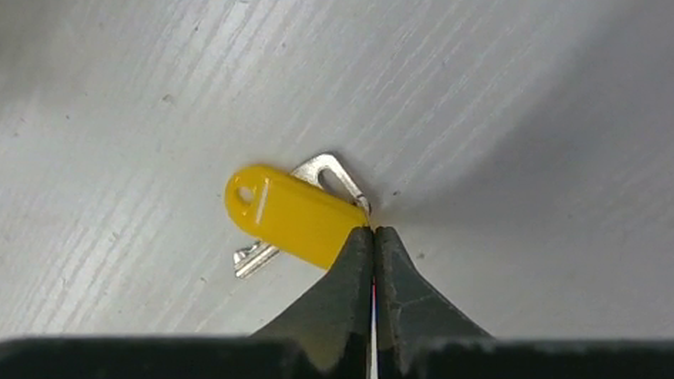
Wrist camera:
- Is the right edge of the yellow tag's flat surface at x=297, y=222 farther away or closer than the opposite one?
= closer
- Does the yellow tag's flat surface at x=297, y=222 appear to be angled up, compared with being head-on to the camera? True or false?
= false
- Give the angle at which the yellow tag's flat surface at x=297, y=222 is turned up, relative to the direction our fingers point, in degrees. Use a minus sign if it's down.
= 32
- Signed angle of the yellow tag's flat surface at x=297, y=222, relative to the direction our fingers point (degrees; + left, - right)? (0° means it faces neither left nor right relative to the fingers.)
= 14
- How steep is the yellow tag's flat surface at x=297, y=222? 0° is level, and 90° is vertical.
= 3°
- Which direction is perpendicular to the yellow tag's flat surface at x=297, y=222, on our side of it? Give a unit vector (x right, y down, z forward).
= x=-0.28, y=0.34, z=-0.90
